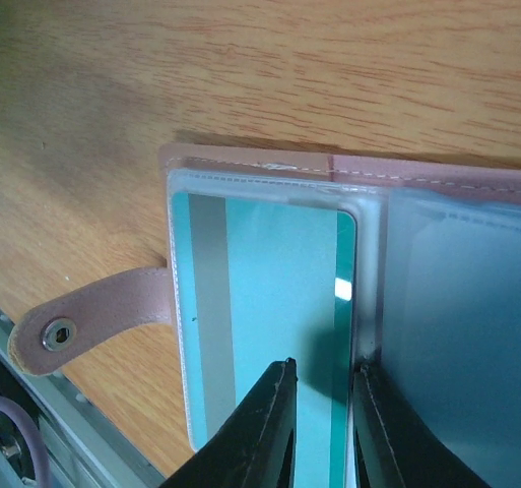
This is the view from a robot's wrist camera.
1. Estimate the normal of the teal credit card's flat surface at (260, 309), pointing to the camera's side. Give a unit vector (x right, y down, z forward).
x=-0.63, y=0.24, z=-0.73
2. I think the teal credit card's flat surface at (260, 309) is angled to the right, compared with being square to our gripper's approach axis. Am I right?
No.
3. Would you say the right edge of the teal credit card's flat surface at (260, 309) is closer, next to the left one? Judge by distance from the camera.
Yes.
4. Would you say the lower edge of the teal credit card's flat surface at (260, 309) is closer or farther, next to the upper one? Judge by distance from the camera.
Farther.
